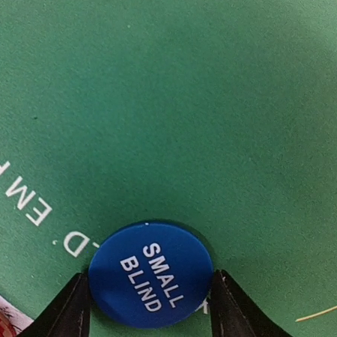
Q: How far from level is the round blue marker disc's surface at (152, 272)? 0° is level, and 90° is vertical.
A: 2 degrees
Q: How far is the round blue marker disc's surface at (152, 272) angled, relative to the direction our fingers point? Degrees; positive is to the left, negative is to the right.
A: -2
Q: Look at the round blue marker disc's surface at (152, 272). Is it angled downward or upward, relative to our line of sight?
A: down
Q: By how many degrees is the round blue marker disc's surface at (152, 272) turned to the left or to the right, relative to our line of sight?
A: 3 degrees right
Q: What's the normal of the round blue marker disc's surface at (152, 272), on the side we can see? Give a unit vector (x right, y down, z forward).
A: (0.12, 0.08, -0.99)
